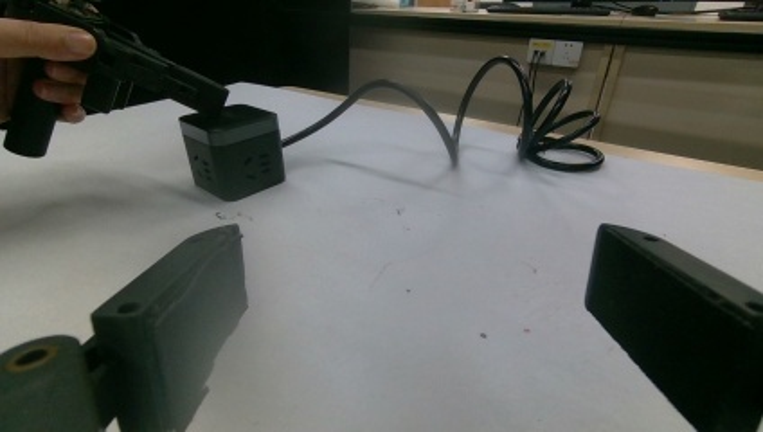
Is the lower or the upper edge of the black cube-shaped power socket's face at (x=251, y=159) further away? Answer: lower
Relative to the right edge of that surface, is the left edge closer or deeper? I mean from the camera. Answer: closer
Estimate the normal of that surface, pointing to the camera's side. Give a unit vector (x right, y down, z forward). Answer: (0.72, 0.34, -0.61)
